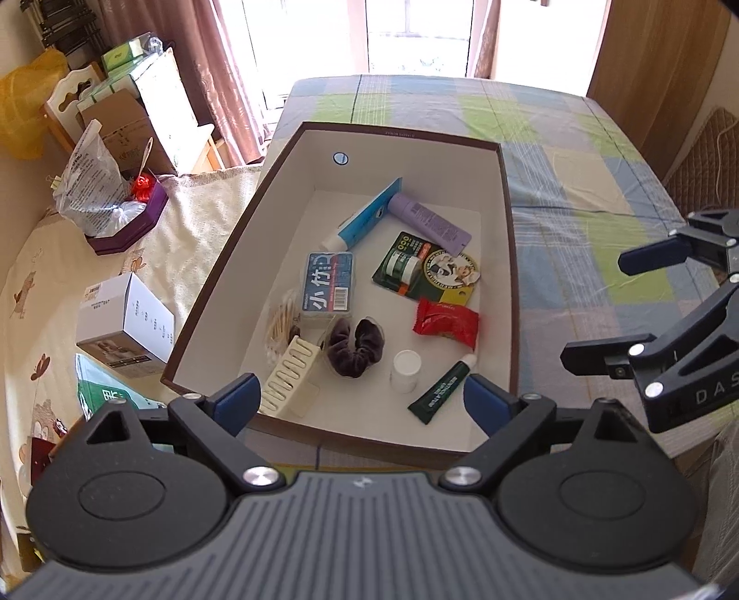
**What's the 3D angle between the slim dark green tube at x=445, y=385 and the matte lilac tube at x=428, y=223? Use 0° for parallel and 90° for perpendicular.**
80 degrees.

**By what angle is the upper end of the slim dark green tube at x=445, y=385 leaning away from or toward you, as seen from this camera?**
Away by 11 degrees.

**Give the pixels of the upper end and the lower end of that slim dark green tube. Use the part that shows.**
x=474, y=354 and x=415, y=416

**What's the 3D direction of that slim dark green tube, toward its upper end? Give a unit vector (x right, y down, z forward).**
[0.72, -0.66, 0.21]

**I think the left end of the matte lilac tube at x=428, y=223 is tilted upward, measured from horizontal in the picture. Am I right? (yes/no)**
Yes.

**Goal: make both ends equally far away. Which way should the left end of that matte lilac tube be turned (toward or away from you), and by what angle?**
Turn it toward me by 6 degrees.

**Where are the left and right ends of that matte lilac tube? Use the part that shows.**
x=390, y=198 and x=465, y=248

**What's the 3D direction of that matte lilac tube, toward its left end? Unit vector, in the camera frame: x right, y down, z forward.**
[-0.81, -0.57, 0.12]

